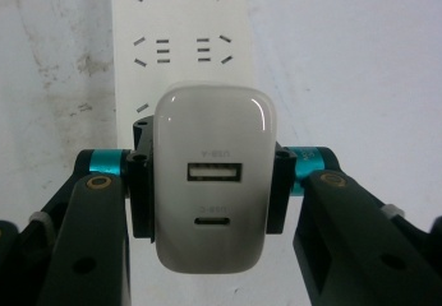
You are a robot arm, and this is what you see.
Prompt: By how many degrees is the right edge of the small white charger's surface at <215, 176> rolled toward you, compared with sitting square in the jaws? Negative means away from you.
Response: 2

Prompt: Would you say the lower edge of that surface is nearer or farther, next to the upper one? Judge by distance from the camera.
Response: Farther

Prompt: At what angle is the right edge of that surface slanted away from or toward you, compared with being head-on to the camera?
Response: 6 degrees away from me

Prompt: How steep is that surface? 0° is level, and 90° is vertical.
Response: 17 degrees

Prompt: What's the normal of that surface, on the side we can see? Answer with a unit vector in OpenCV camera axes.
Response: (0.12, 0.22, -0.97)

